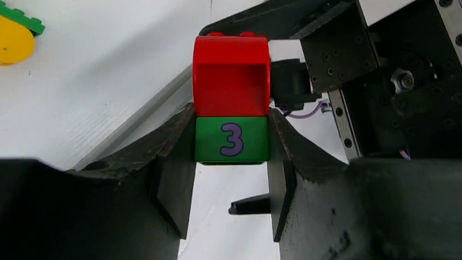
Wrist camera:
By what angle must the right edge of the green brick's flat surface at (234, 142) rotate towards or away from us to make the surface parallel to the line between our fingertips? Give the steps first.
Normal (right, down, forward): x=-0.01, y=-0.05, z=-1.00
Line between the fingertips: x=1.00, y=0.01, z=-0.05
Result: turn it towards us by 2°
